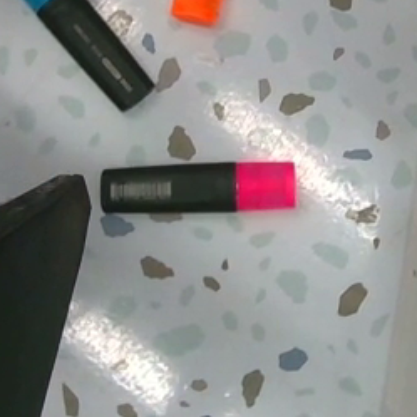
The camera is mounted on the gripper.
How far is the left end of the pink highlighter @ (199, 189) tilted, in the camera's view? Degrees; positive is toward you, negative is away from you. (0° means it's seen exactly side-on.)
-6
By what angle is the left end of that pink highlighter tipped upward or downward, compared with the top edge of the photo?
3° downward
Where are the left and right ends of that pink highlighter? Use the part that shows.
(101, 193) and (294, 184)
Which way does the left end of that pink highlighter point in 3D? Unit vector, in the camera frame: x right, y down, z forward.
[-1.00, 0.04, 0.08]
